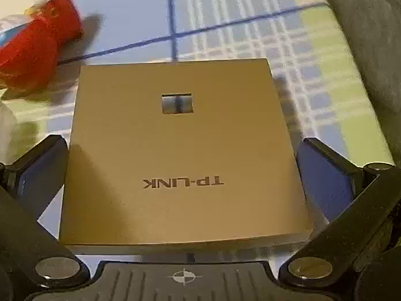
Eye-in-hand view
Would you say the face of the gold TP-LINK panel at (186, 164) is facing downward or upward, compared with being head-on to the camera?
Up.

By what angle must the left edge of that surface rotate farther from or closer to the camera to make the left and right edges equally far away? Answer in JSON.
{"turn": "none", "degrees": 0}

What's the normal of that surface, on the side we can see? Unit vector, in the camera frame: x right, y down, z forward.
x=0.03, y=-0.46, z=-0.89

